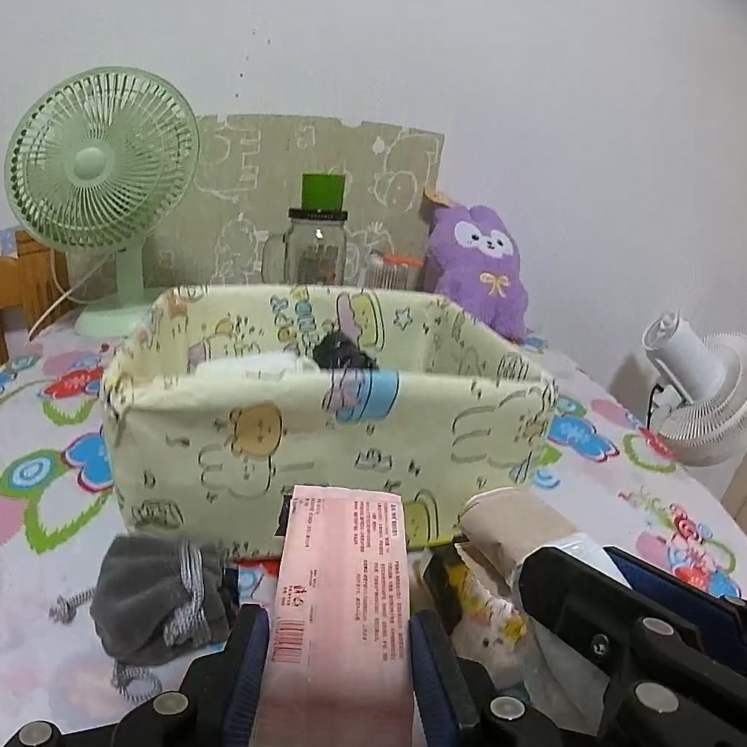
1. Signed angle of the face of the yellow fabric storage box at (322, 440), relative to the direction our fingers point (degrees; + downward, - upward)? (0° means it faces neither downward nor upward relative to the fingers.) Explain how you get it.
Normal (right, down, forward): (0.26, 0.40, -0.88)
Fingers: (-0.09, 0.01, 1.00)
Result: 24
